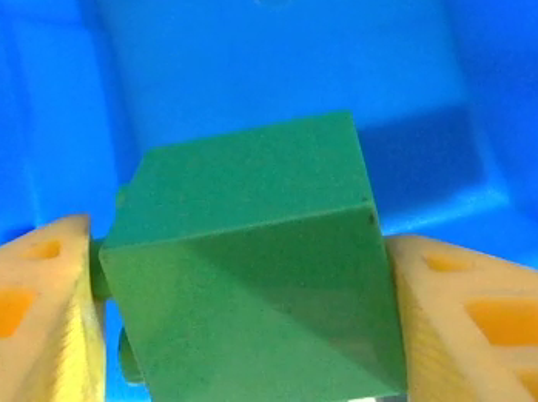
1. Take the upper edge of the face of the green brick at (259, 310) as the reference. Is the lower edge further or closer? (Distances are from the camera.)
Further.
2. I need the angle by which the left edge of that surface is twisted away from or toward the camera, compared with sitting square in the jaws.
1 deg away.
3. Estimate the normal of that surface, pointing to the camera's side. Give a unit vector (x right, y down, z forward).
x=0.01, y=0.50, z=-0.87
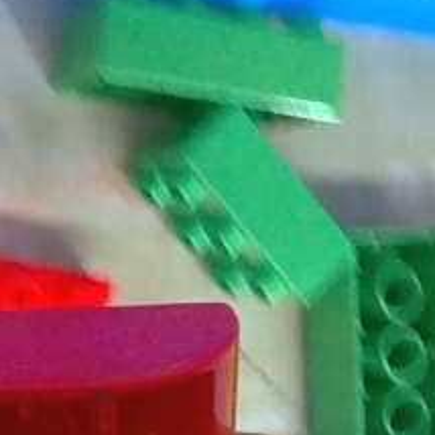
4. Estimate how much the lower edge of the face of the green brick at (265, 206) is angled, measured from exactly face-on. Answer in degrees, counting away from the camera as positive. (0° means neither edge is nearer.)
-1
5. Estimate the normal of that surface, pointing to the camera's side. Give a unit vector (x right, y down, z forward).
x=0.49, y=-0.01, z=-0.87
